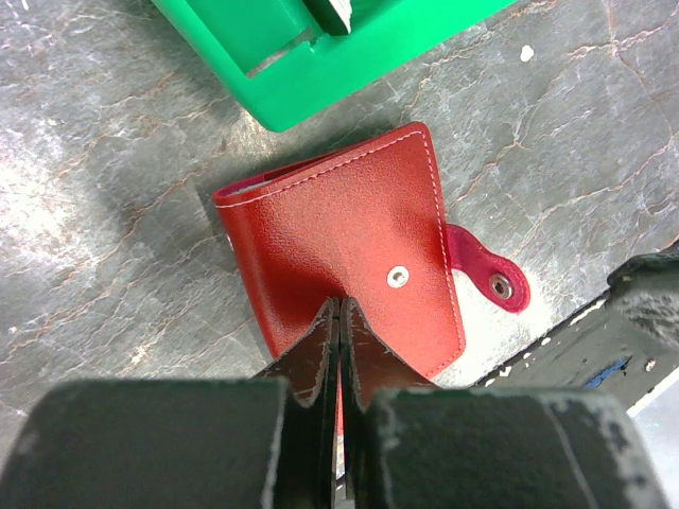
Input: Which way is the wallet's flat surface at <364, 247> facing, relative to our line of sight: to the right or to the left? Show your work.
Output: Normal (right, down, forward): (0.40, 0.30, -0.87)
Result: to the right
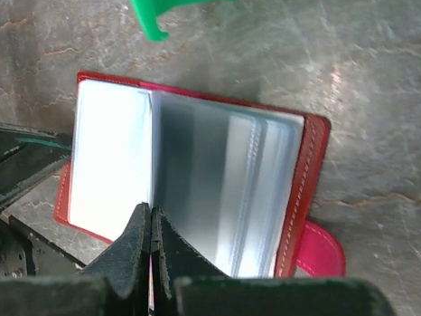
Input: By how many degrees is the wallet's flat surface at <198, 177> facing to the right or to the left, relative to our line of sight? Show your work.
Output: Normal (right, down, forward): (-0.50, 0.11, -0.86)
Result: to the left by 32 degrees
